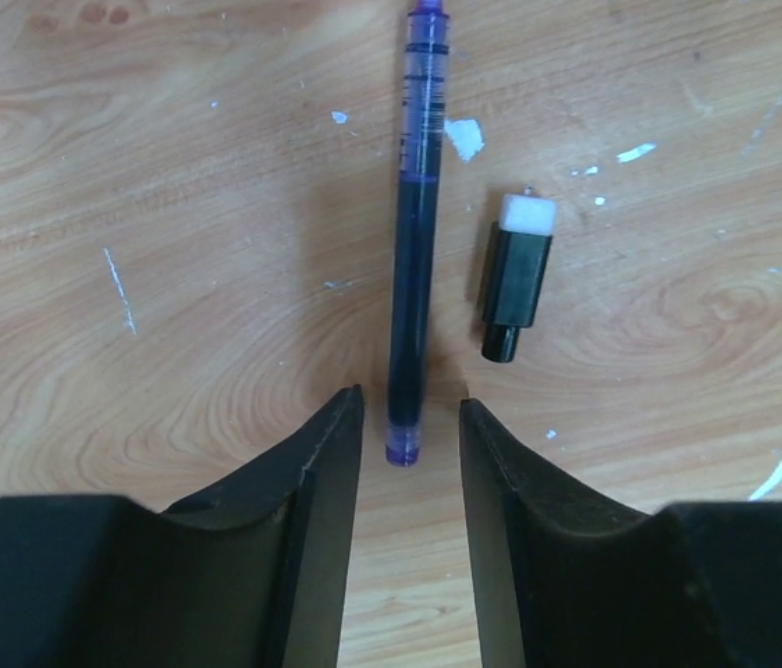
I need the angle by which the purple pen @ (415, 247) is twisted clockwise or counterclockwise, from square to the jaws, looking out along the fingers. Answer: CW by 3°.
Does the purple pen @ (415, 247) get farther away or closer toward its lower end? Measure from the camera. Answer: Farther away.
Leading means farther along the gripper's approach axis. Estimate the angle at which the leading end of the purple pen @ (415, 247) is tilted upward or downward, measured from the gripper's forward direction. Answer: Up by 61°.
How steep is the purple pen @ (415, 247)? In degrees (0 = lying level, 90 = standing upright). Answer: 0°.
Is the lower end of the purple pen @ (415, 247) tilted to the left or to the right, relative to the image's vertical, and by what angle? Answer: Left by 4°.
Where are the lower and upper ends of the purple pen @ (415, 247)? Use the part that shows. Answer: (402, 465) and (431, 0)
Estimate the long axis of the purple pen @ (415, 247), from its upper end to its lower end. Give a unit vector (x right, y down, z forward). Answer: (-0.05, 0.93, 0.36)
